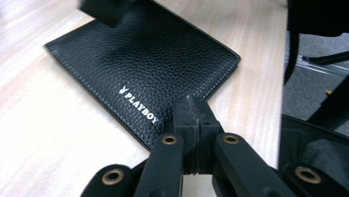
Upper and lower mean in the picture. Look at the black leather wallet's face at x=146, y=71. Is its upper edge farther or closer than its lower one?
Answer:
farther
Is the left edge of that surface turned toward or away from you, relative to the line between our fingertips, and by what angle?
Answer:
toward by 4°
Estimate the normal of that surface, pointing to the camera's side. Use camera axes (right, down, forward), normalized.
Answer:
[0.08, -0.49, -0.87]
